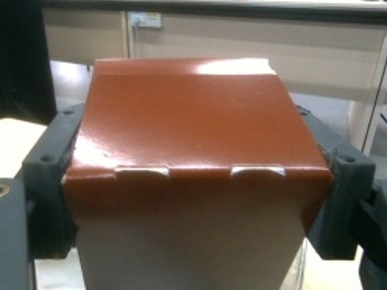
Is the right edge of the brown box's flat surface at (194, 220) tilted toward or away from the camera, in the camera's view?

Away from the camera

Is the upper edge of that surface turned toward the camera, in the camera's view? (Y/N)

Y

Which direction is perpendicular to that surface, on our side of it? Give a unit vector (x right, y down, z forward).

[0.13, 0.66, -0.74]

